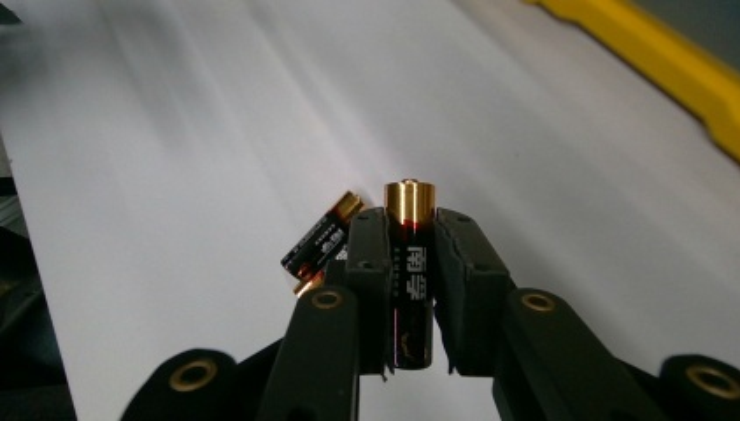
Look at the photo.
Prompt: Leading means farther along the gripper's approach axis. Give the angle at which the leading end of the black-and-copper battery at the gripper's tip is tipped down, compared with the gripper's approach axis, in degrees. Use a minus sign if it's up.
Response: -61

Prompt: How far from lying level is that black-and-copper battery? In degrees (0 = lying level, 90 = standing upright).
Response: 8°

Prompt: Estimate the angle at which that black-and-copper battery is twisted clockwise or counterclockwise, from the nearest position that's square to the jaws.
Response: clockwise by 1°

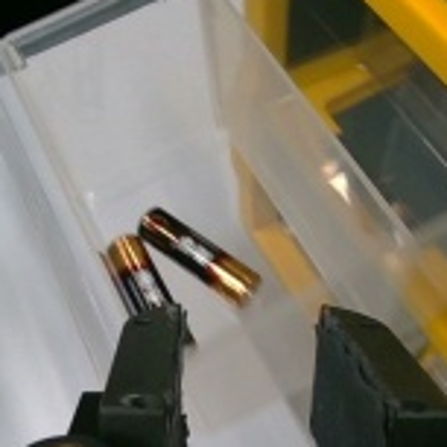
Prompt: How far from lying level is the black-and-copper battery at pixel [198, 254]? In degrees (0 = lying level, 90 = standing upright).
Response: 3°

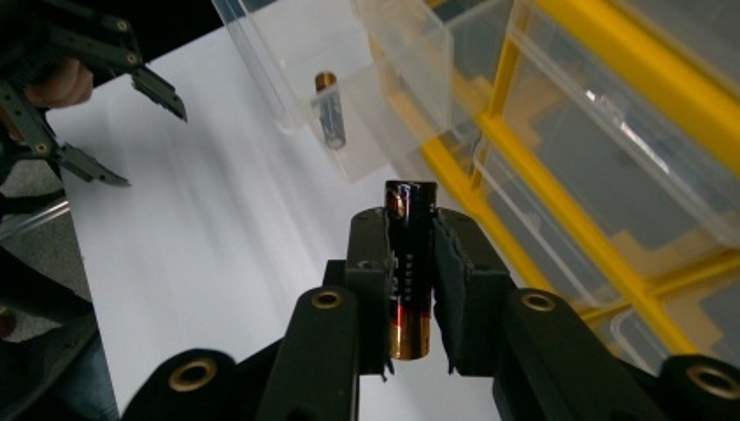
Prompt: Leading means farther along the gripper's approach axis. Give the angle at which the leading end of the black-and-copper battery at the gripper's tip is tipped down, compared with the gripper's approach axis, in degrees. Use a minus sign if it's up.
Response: -69

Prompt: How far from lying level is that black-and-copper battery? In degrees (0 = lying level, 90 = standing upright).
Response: 20°

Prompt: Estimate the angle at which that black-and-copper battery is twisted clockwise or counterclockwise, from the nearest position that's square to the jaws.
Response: clockwise by 1°

